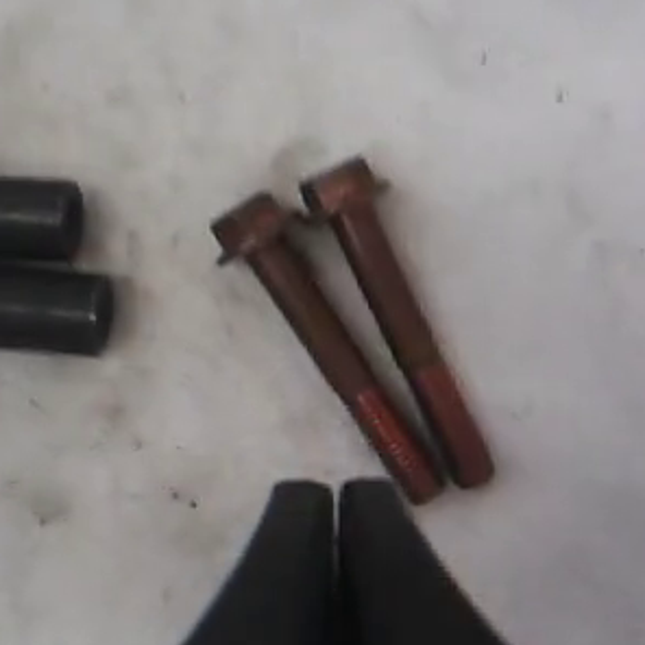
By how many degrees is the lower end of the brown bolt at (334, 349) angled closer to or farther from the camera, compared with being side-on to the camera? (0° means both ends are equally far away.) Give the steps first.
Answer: Ends: lower (431, 498); upper (238, 205)
Axis, upper to lower (right, down, forward): (0.55, 0.83, 0.07)
Result: 6 degrees farther
